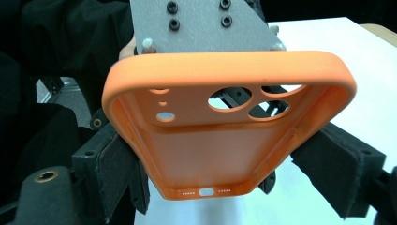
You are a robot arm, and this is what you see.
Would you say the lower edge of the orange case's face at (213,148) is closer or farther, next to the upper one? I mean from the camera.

farther

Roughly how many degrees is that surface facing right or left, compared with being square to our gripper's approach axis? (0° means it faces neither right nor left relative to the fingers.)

right by 5°

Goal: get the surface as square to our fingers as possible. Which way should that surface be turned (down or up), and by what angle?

turn it up by 37°

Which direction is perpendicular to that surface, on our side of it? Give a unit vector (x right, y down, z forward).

[0.06, 0.82, -0.57]

